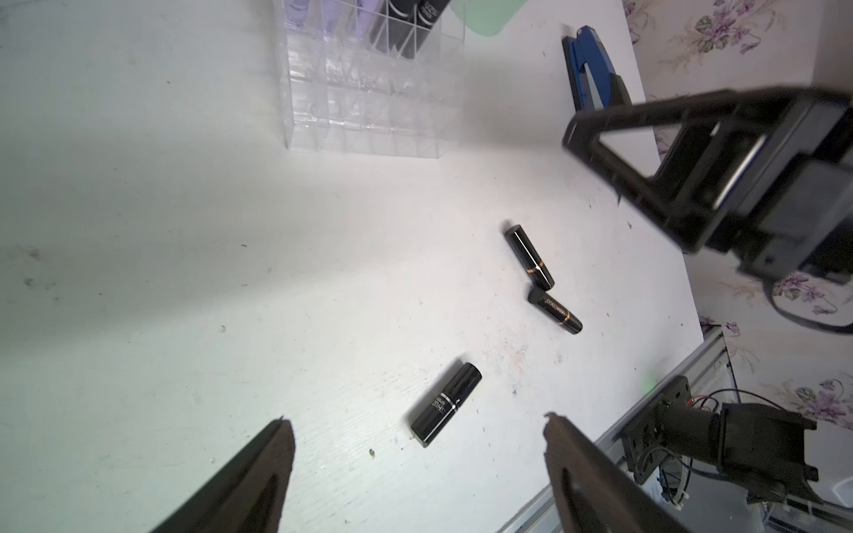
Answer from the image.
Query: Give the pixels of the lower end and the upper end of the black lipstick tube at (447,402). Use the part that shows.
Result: (417,438) and (476,367)
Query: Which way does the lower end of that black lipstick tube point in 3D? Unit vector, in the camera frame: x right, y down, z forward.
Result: [-0.68, 0.52, -0.51]
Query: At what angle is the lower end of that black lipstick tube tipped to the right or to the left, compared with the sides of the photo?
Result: 40 deg to the left
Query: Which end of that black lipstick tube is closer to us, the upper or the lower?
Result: the lower end
